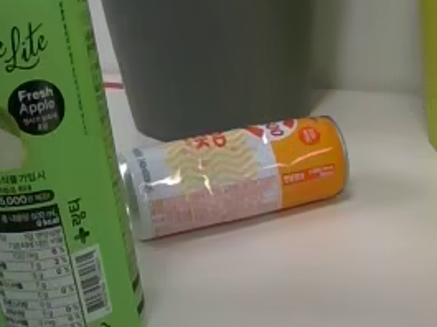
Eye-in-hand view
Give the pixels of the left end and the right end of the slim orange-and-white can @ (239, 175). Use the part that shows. (126, 196) and (347, 155)
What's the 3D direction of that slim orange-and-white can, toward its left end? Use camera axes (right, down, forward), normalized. (-0.96, 0.18, -0.22)
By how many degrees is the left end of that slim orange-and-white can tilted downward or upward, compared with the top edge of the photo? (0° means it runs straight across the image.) 11° downward
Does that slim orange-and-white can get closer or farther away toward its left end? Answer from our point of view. Closer
